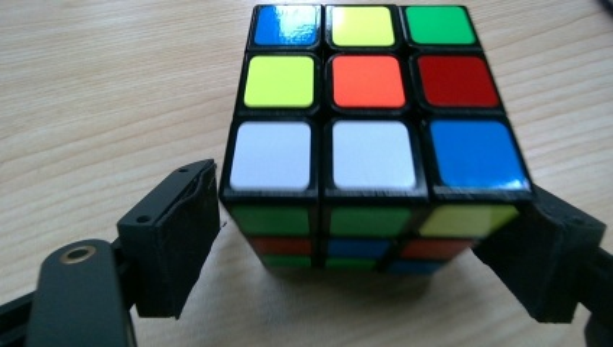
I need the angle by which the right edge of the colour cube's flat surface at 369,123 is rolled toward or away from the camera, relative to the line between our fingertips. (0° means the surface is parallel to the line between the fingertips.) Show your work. Normal (right, down, forward): [0.00, -0.45, -0.89]
Line between the fingertips: [1.00, 0.00, 0.00]
Result: 0°
